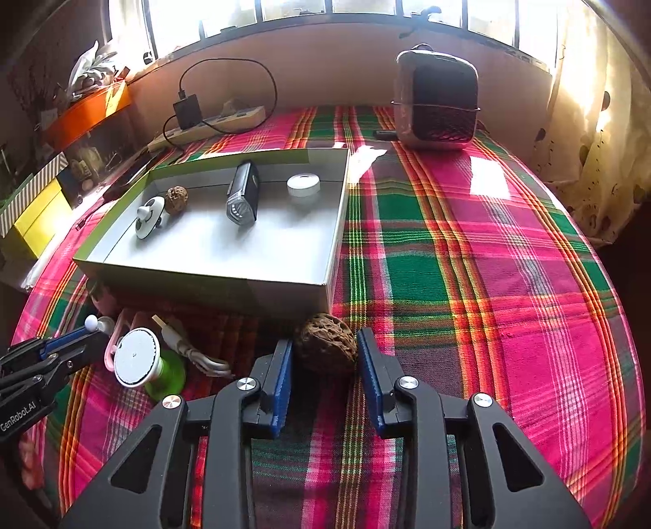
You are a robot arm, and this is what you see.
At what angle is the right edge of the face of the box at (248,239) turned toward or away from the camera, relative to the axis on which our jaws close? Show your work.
Normal (right, down, forward): [-0.07, -0.63, -0.77]
Line between the fingertips: [1.00, 0.00, 0.01]
Result: 4° toward.
